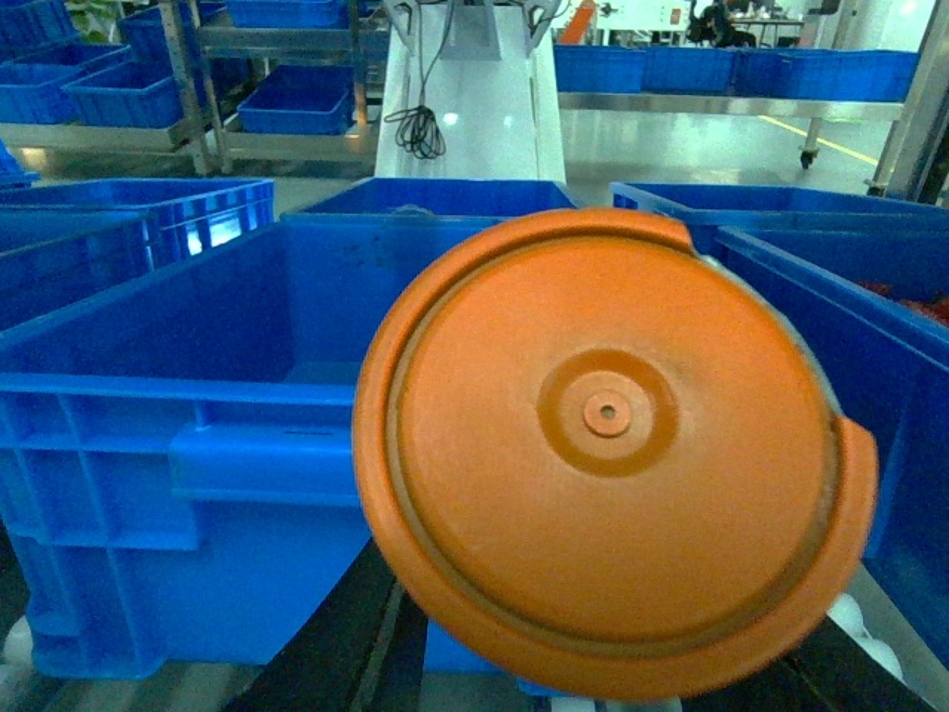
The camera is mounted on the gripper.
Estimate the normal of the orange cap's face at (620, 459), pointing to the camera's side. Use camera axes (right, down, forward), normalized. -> [-0.04, -0.02, -1.00]
